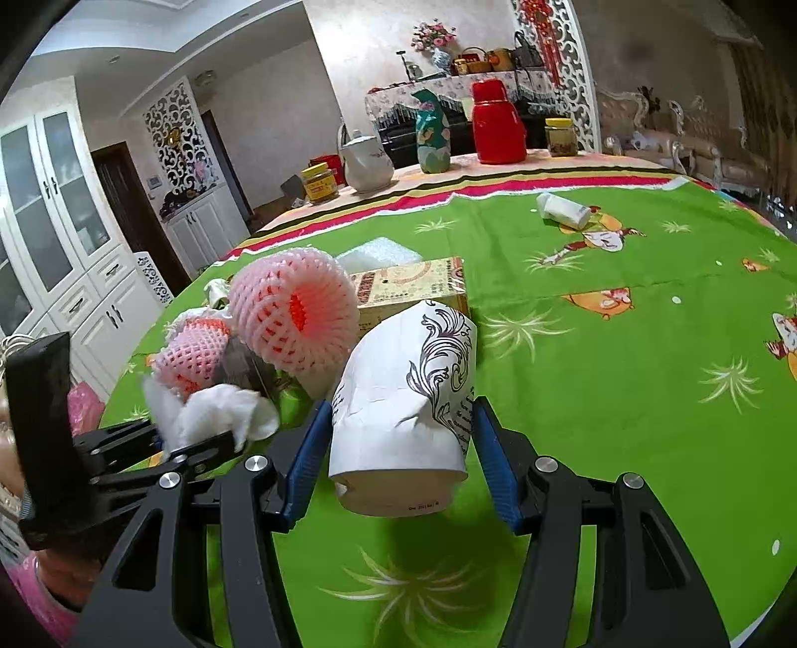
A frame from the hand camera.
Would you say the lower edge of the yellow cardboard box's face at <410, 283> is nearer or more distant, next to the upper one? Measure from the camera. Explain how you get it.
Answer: Normal (right, down, forward): x=-0.26, y=-0.71, z=-0.66
Result: nearer
